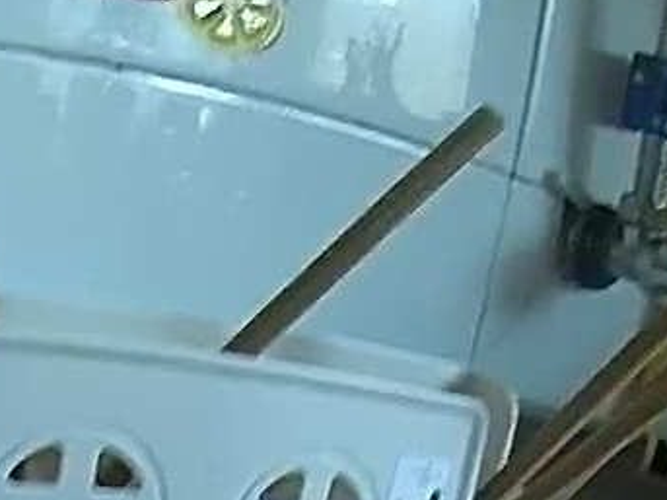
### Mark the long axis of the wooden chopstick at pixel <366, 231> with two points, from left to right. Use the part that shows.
<235, 358> and <498, 111>

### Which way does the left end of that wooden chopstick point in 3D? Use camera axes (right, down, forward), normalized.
x=-0.70, y=0.71, z=0.08

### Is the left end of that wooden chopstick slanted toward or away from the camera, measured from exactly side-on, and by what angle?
3° away.

